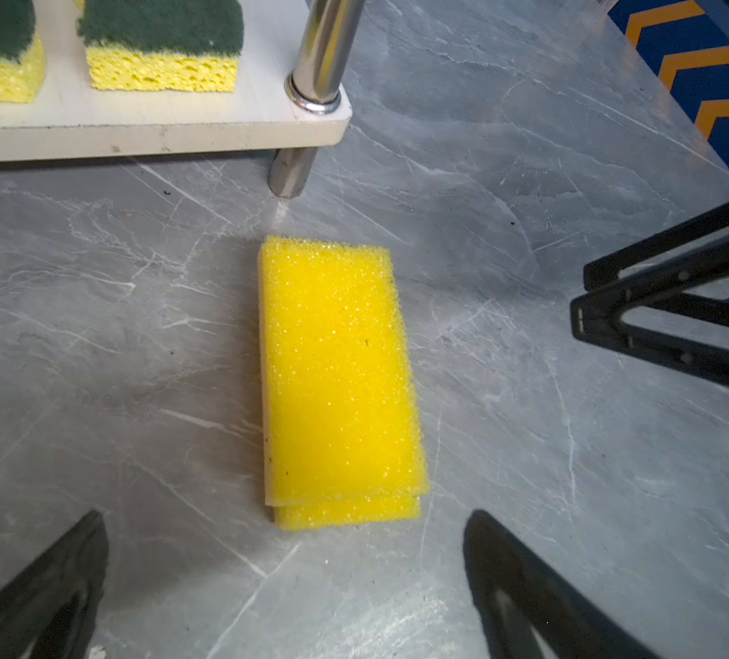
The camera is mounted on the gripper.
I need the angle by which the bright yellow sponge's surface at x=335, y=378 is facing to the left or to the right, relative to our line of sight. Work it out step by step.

Normal (right, down, forward): x=0.42, y=-0.36, z=-0.83
Result: 22° right

